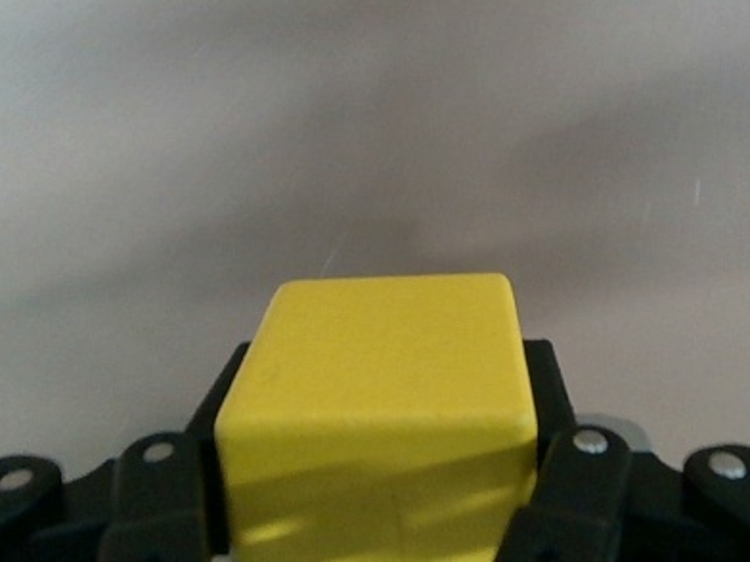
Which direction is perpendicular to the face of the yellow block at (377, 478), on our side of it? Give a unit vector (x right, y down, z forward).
x=-0.09, y=0.44, z=-0.89

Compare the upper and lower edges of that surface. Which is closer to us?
Upper.

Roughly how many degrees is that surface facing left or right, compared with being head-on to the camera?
Left by 6°.

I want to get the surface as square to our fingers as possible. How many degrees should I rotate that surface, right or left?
Turn it right by 1°.

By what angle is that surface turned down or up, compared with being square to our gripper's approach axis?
Down by 6°.

